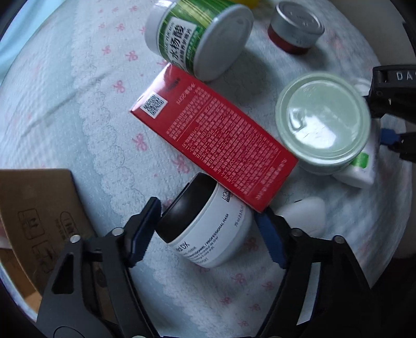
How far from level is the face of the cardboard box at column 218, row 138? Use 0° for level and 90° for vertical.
2°
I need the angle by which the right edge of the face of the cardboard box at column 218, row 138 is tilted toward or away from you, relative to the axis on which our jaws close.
0°
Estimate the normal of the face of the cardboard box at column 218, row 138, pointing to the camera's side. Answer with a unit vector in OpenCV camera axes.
x=0.01, y=0.07, z=-1.00
